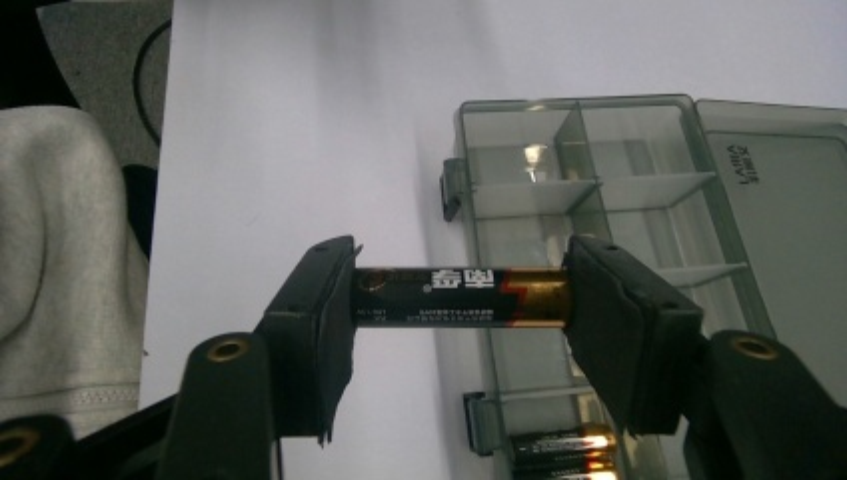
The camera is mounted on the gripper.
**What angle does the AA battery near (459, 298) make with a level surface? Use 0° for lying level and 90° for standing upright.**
2 degrees

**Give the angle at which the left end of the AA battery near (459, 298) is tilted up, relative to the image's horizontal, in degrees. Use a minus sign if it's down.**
0

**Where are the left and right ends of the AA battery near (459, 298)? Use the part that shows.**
(352, 298) and (570, 298)

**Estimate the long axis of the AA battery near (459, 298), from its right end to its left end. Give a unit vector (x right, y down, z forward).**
[-1.00, 0.00, -0.01]

